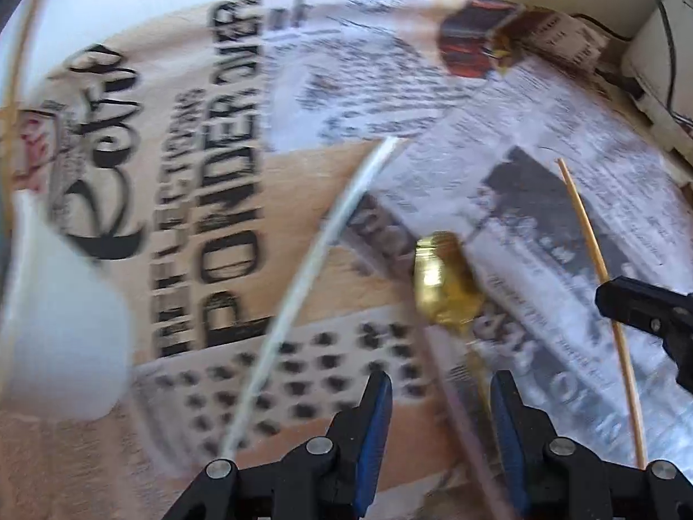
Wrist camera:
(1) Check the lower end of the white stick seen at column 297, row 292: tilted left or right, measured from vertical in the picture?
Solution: left
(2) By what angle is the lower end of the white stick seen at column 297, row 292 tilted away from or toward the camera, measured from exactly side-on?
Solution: 18 deg toward
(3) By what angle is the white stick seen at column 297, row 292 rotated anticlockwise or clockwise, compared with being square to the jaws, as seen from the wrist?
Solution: 24 deg clockwise
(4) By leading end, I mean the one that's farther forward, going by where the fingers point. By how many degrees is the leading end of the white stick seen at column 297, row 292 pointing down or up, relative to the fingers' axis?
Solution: 50 deg up
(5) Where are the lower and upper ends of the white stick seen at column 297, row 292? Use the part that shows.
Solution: column 226, row 459 and column 391, row 134
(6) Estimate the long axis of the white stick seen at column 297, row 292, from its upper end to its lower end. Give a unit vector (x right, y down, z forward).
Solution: x=-0.43, y=0.82, z=-0.37
